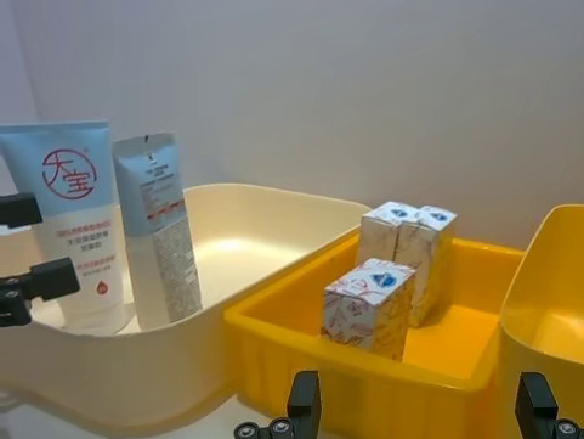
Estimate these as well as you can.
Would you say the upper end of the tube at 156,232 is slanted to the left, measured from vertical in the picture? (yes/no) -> yes
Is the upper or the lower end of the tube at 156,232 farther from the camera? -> the lower end
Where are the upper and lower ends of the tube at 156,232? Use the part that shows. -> 138,134 and 173,324
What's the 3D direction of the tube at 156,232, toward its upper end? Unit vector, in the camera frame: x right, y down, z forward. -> [-0.07, -0.97, -0.22]
